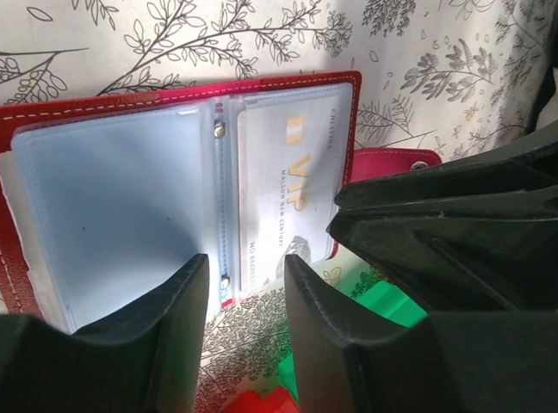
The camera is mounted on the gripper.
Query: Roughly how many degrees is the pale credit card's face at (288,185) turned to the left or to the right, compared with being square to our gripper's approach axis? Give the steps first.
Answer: Normal (right, down, forward): (0.62, 0.37, -0.69)
Fingers: (-0.04, -0.76, 0.65)
Result: 37 degrees to the right
